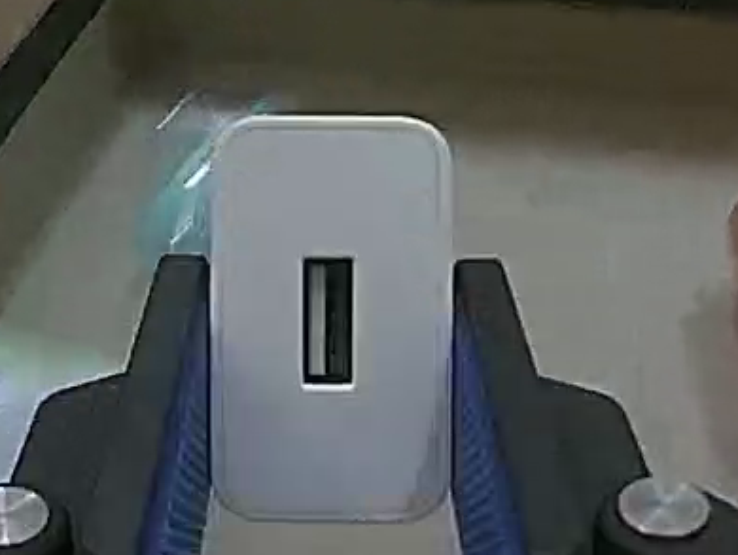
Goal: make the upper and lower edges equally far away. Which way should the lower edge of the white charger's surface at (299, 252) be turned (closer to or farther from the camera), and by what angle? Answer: Turn it 13 degrees farther from the camera
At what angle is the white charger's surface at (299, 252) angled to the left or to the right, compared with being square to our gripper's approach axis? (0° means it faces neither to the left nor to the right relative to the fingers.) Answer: 4 degrees left
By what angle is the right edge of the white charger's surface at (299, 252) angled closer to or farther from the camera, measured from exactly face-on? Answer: 4 degrees closer
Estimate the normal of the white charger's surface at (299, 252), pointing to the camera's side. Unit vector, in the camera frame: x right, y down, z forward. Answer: [-0.01, -0.21, -0.98]
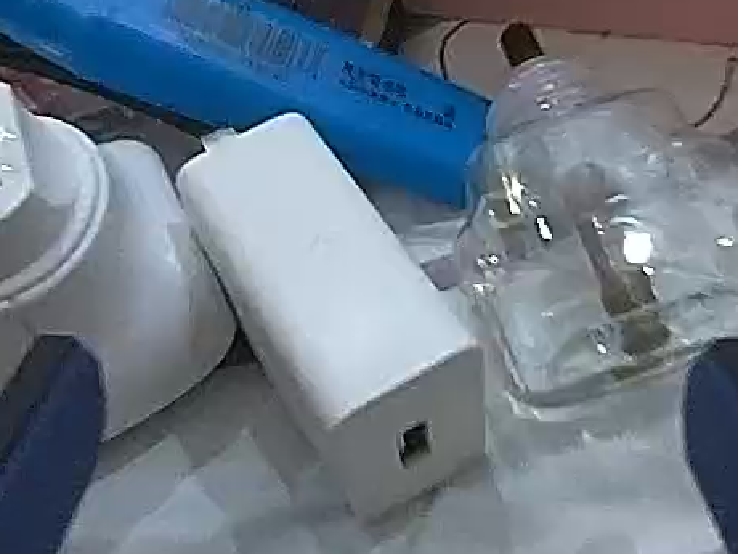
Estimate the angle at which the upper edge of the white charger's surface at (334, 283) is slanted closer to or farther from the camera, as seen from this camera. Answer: 30 degrees farther
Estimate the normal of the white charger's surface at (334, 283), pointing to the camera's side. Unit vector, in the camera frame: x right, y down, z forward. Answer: [-0.17, -0.50, -0.85]
